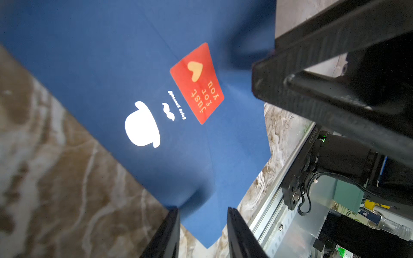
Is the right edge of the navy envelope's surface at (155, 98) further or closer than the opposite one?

further

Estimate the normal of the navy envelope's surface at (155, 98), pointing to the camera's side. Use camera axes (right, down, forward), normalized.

[0.61, 0.22, -0.76]

